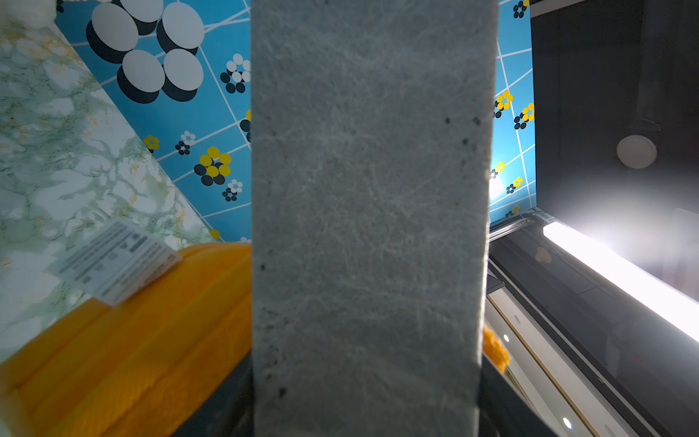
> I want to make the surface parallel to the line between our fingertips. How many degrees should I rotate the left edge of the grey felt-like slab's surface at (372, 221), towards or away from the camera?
turn it towards the camera by 2 deg
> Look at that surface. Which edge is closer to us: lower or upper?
the upper edge
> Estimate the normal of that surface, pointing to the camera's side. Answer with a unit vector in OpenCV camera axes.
[-0.07, 0.13, -0.99]
